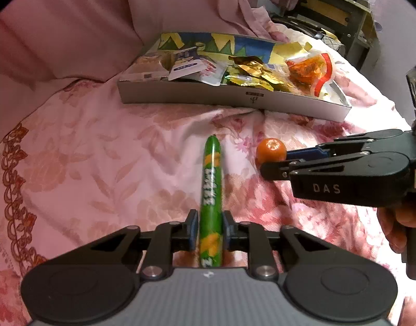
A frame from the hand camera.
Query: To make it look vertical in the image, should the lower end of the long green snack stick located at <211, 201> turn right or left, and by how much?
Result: turn it right by 1 degree
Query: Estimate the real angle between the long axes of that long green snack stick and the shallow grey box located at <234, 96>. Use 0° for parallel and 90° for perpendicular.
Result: 88 degrees
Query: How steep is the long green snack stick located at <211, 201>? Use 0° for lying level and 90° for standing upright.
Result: 7 degrees
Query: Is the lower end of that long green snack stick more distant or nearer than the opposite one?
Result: nearer
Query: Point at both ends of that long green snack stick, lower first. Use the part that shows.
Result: <210, 267> and <213, 135>
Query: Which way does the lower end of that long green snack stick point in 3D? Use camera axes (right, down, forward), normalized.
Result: [-0.03, 0.73, -0.69]
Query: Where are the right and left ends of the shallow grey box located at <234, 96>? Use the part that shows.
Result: <349, 117> and <117, 94>
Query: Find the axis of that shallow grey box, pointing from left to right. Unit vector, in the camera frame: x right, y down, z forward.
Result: [1.00, 0.05, 0.06]
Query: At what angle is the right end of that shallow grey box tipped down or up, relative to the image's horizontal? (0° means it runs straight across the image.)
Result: down by 6 degrees
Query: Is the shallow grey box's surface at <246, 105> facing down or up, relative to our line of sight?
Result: down
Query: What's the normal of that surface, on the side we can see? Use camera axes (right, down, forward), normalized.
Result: [-0.01, 0.86, -0.51]
